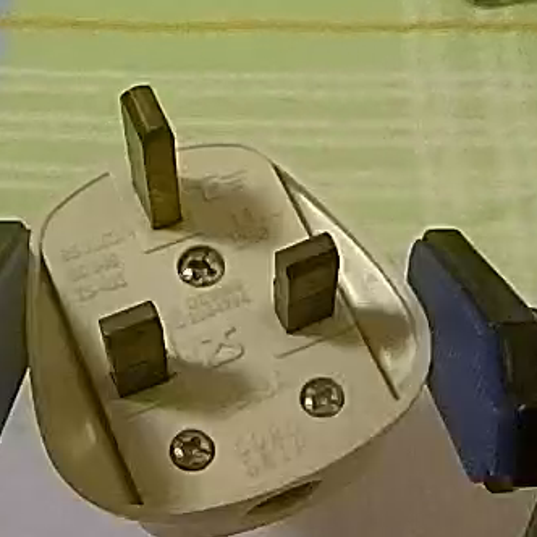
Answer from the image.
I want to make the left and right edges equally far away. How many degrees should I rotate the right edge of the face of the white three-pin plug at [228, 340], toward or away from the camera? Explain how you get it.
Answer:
Normal (right, down, forward): x=-0.01, y=-0.48, z=-0.88
Result: Turn it 2 deg away from the camera.
